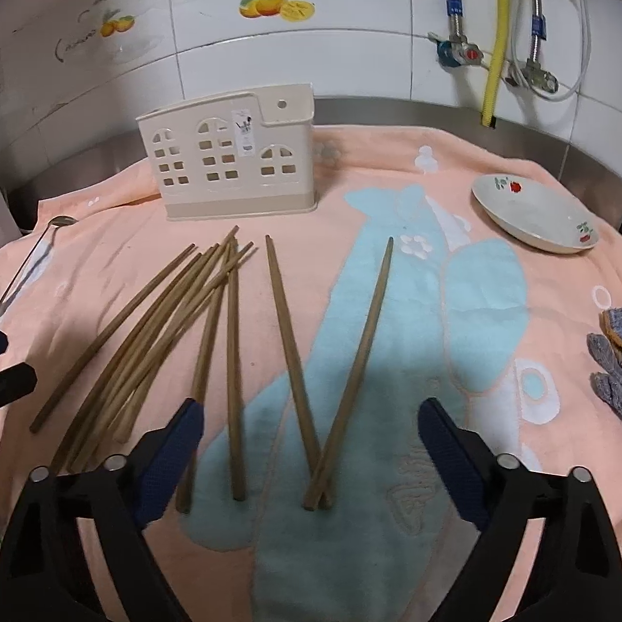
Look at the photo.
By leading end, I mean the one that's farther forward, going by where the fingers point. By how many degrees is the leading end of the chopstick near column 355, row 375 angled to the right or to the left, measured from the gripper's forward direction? right by 24 degrees
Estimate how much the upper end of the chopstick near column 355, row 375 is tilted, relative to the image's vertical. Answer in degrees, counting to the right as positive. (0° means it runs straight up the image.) 17
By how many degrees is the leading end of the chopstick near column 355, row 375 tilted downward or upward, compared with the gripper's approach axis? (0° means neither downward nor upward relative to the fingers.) up by 35 degrees
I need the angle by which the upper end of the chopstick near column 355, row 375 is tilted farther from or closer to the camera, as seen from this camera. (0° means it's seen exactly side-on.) farther by 40 degrees
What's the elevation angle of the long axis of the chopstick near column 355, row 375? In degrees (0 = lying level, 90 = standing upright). 1 degree
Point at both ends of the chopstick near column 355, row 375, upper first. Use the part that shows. column 393, row 237 and column 309, row 510
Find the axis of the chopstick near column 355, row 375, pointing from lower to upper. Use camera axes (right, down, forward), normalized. (0.33, -0.69, 0.64)
